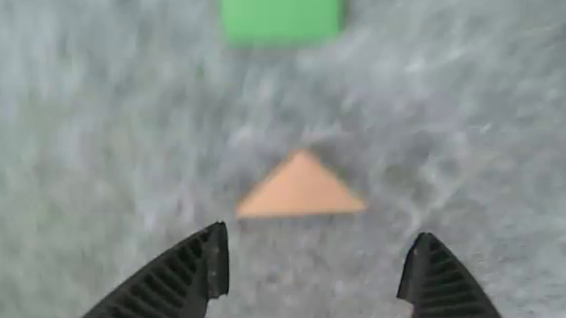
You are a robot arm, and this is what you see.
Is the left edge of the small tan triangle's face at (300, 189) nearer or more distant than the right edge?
nearer
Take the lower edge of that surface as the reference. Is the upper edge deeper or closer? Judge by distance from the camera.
closer
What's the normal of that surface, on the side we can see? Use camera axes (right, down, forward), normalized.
x=0.10, y=0.38, z=-0.92
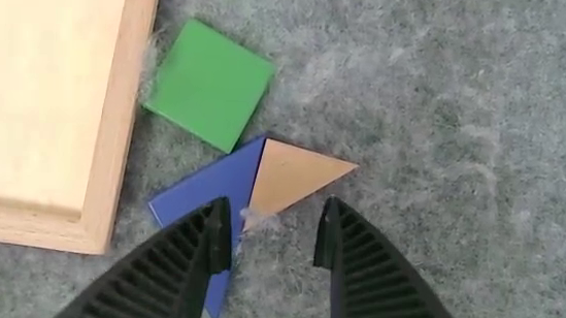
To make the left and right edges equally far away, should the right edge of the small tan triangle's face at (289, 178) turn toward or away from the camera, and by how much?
turn it 13° toward the camera
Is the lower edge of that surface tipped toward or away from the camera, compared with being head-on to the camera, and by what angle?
6° away
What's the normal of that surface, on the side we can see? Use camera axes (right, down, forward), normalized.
x=0.21, y=0.07, z=-0.97
